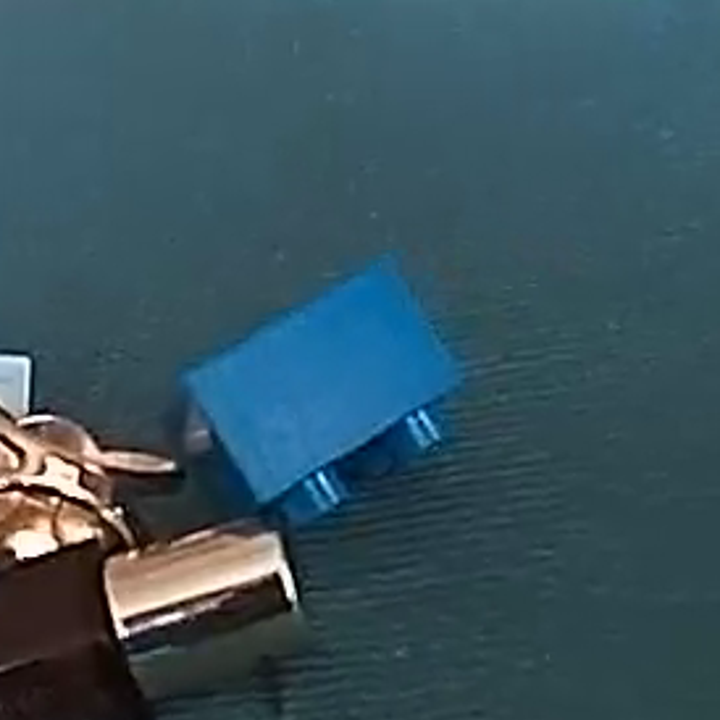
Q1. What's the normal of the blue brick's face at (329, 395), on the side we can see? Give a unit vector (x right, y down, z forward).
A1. [0.17, -0.24, -0.95]

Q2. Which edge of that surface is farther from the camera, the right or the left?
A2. Right

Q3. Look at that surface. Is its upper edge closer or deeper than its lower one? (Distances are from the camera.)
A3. Deeper

